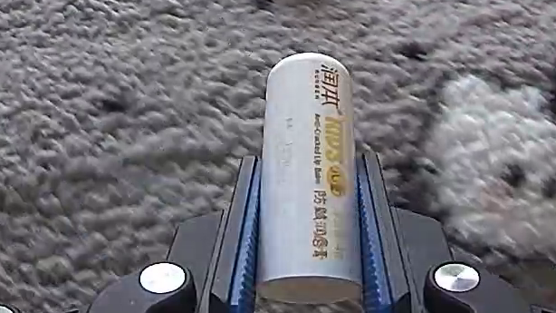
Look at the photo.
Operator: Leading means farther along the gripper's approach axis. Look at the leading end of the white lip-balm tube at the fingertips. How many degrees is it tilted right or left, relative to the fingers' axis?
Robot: right by 2 degrees
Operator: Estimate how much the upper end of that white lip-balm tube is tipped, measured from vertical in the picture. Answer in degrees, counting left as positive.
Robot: -2
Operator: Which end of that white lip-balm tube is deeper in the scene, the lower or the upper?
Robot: the upper end
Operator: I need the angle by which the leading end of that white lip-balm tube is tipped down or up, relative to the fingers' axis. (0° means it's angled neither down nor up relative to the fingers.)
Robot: up by 30 degrees
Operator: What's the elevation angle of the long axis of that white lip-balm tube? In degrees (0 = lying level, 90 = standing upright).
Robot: 1 degree
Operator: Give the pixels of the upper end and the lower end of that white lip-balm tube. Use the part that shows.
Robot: x=310, y=53 and x=302, y=303
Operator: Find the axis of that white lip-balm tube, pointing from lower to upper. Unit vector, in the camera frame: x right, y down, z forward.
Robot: (0.06, -0.85, 0.52)
